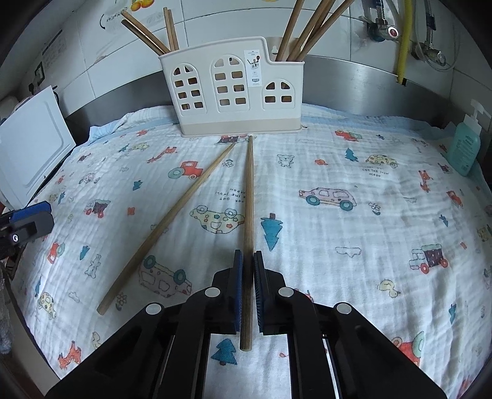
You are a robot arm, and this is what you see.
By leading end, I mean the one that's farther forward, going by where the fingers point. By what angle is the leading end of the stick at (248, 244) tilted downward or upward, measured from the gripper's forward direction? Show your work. Ends: upper (250, 136); lower (245, 351)
Axis, lower to upper (right, down, forward): [0.03, -0.70, 0.71]
Fingers: [-0.01, -0.21, 0.98]
Result: 33° up
